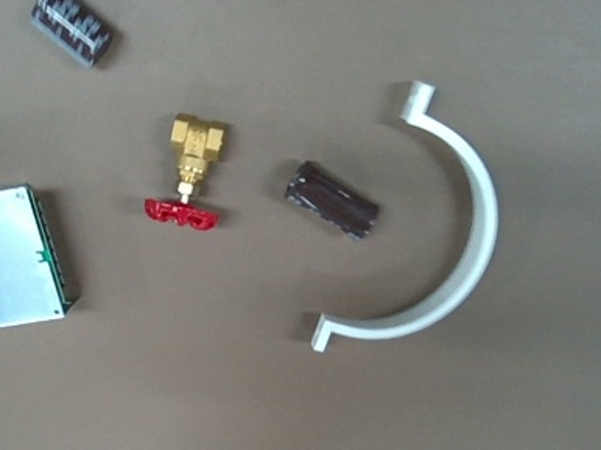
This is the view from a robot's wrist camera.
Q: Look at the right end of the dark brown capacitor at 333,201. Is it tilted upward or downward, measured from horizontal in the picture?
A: Down.
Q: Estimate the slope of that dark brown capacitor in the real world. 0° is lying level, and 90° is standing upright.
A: 6 deg.
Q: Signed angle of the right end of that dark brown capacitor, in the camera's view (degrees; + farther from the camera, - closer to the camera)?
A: 6
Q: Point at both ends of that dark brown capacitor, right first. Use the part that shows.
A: 374,227 and 292,175
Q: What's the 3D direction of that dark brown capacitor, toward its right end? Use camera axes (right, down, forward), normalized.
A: [0.84, 0.54, 0.08]
